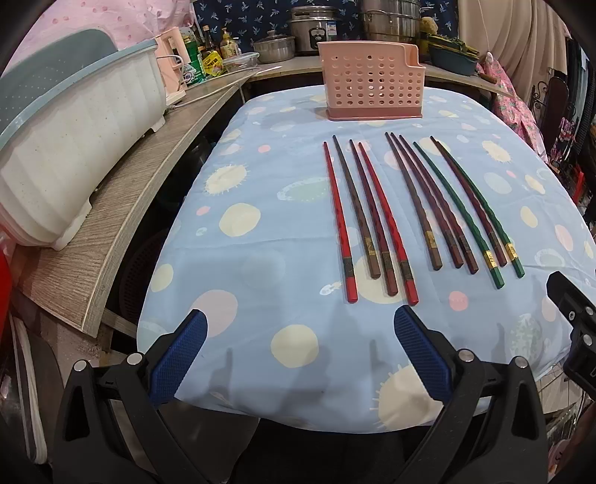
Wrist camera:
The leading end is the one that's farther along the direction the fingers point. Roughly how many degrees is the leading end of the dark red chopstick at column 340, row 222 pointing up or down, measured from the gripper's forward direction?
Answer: Up by 38°
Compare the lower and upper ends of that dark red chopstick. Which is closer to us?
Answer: Lower
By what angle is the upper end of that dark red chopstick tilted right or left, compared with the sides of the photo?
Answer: Left by 10°
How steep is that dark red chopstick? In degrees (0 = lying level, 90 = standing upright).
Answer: 0°
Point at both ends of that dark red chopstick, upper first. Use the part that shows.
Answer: column 324, row 142 and column 353, row 302
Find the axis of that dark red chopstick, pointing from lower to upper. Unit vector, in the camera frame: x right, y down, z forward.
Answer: (-0.02, -0.80, 0.60)
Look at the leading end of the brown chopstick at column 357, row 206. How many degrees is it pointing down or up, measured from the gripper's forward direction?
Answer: Up by 37°
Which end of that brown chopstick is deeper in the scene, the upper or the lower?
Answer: Upper
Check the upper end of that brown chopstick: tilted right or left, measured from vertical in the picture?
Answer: Left
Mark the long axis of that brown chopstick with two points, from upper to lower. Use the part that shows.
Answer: column 333, row 135 and column 377, row 278
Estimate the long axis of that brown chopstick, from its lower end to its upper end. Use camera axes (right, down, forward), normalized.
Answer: (-0.04, -0.79, 0.61)
